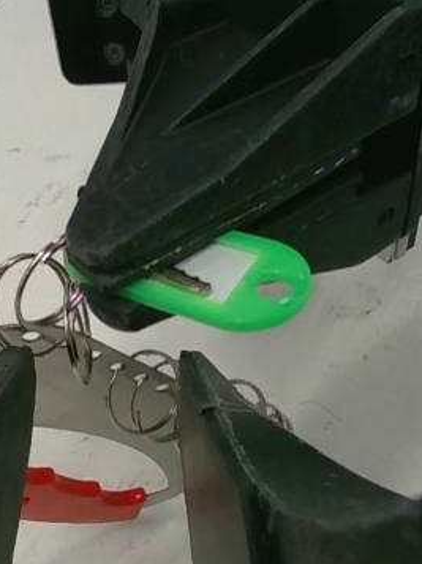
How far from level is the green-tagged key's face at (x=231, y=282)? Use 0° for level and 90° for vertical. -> 4 degrees.
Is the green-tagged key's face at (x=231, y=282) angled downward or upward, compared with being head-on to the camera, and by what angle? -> Upward by 43 degrees.
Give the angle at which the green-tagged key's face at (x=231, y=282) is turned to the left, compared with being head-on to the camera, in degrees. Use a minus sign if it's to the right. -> 7
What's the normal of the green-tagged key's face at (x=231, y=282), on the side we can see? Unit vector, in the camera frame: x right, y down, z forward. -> (-0.11, -0.68, -0.73)
